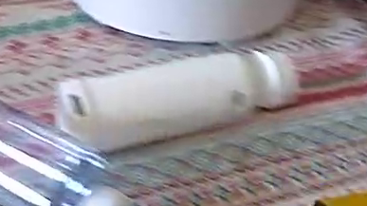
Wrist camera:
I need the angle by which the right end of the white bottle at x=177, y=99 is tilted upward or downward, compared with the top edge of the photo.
13° upward
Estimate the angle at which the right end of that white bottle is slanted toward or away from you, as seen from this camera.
23° away from me
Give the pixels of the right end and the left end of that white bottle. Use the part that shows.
x=298, y=73 and x=57, y=128
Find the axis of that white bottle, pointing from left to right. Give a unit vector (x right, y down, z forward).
[0.90, -0.20, 0.38]
